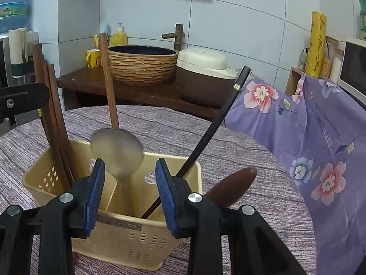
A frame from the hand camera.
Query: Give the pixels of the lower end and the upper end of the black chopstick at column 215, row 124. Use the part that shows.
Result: column 177, row 178 and column 248, row 66
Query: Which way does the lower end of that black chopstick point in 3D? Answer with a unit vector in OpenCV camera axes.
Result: [-0.56, 0.82, 0.15]
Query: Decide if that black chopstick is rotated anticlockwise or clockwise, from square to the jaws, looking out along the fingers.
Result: Clockwise.
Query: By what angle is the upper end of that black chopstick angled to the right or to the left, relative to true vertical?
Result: 19° right.
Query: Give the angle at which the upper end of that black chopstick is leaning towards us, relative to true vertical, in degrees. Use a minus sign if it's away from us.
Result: -27
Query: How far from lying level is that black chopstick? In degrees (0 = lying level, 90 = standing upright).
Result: 58°.
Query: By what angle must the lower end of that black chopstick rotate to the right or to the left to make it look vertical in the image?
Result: Turn it 32° right.
